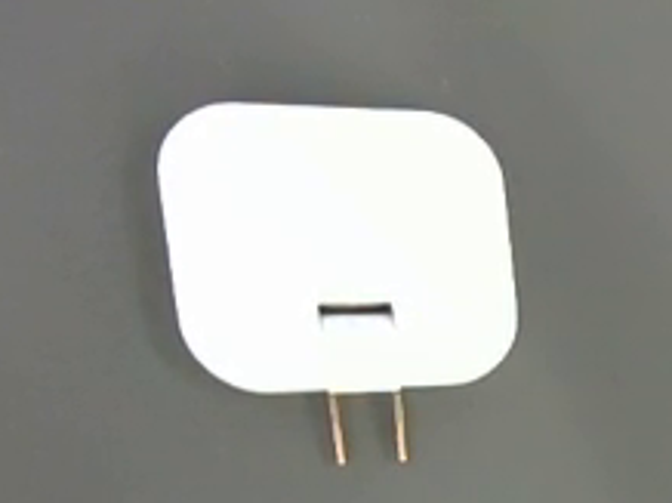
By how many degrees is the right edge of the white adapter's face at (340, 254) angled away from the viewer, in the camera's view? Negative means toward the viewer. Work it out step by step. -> Normal (right, down, forward): [0.02, -0.09, -1.00]
Result: 1
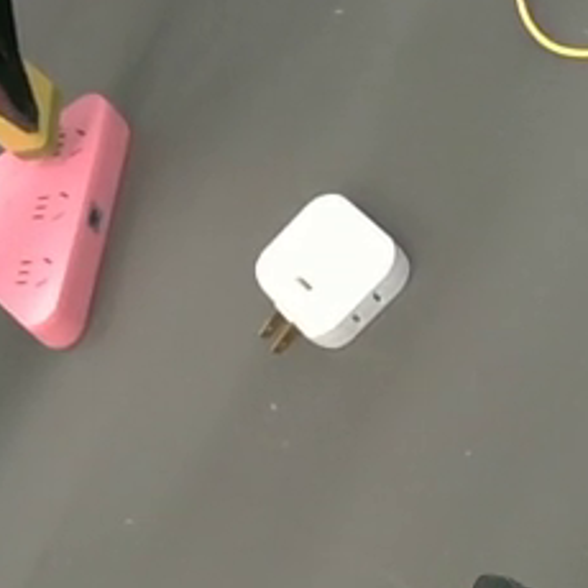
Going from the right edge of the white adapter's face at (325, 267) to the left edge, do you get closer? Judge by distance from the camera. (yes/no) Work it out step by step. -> Normal (right, down, forward): [-0.52, -0.42, -0.74]
Result: No
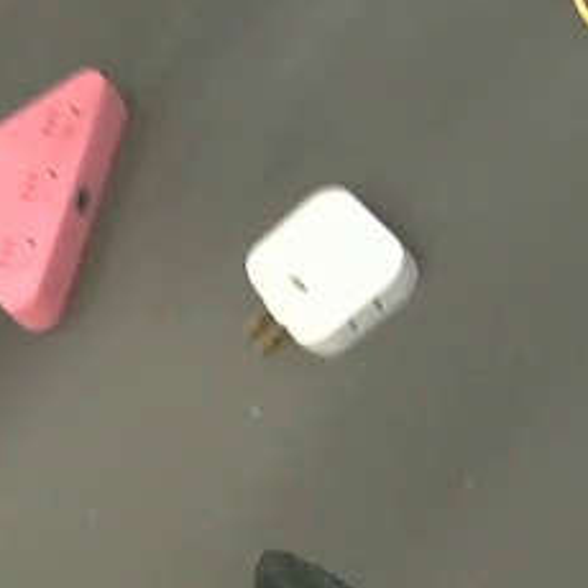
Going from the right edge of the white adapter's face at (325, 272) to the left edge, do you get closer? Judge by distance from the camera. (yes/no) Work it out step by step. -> Normal (right, down, forward): [-0.48, -0.42, -0.77]
Result: No
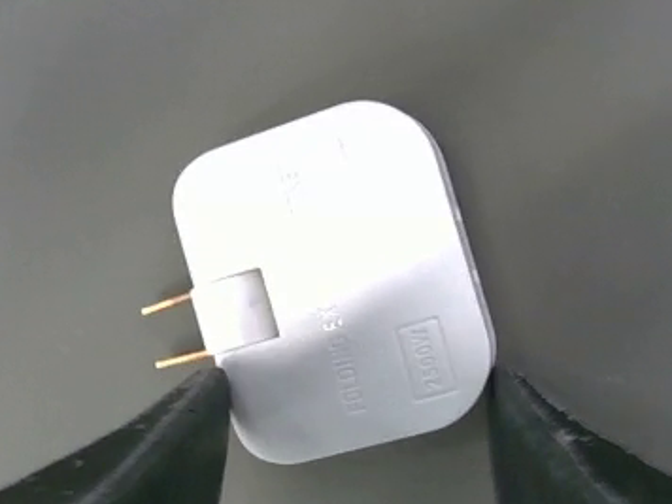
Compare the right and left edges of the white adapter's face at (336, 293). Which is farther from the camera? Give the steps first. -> Normal (right, down, forward): [-0.25, 0.00, -0.97]
Result: The left edge
